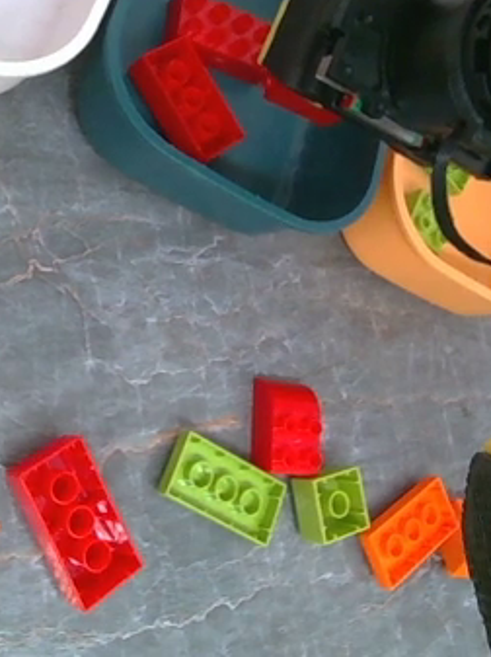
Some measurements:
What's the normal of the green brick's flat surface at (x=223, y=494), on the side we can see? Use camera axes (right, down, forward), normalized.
x=0.57, y=-0.08, z=-0.82
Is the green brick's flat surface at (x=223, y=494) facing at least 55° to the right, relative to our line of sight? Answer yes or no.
No.
